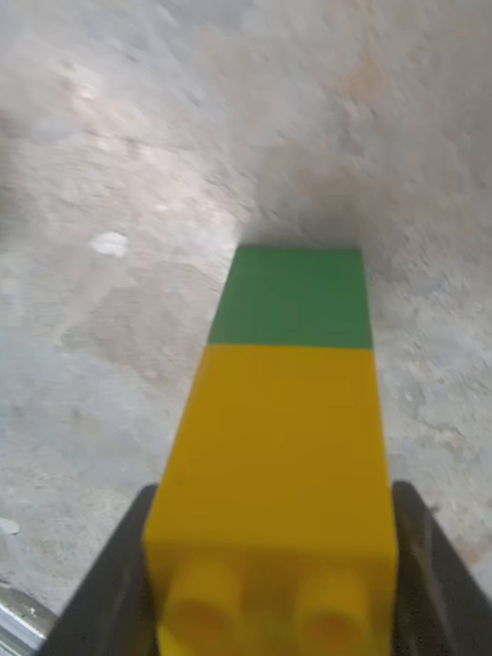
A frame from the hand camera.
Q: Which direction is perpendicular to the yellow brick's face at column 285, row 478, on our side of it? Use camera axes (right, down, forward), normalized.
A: (-0.02, -0.81, -0.59)
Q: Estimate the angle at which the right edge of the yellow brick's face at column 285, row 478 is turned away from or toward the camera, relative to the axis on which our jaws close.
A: 0°
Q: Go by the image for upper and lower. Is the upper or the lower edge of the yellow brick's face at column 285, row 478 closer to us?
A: Lower
